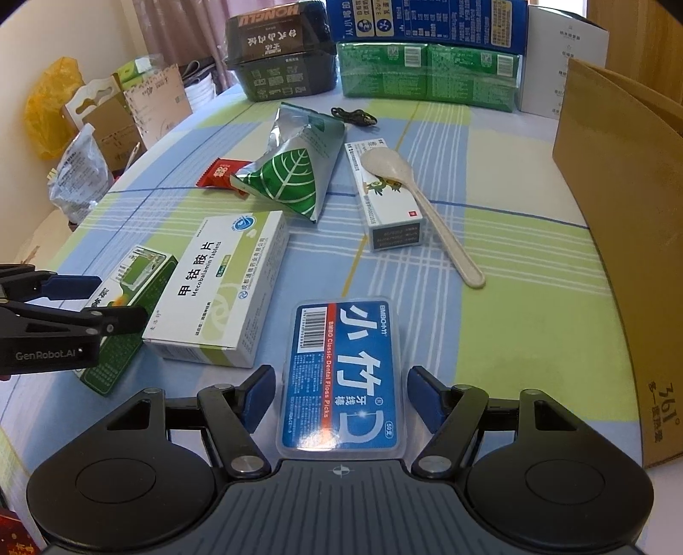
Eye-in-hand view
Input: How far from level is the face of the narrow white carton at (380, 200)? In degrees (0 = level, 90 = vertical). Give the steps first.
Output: Normal (right, down, forward): (-0.13, -0.61, -0.78)
Up: (-0.12, -0.63, -0.76)
Result: 2 degrees.
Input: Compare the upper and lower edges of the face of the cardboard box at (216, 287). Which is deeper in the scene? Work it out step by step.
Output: Normal (right, down, forward): (-0.10, -0.66, -0.74)
Result: The upper edge.
